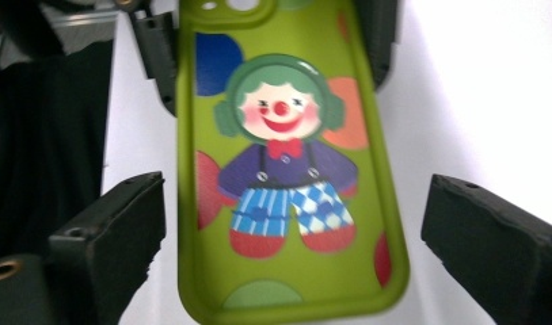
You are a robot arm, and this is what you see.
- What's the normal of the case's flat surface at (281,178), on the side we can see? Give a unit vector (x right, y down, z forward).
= (0.06, -0.28, -0.96)
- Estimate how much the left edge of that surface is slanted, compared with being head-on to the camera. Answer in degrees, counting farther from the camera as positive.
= -5
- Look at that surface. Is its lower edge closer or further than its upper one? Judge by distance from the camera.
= closer
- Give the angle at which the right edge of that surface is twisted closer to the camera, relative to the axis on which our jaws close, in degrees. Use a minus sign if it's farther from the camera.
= -1
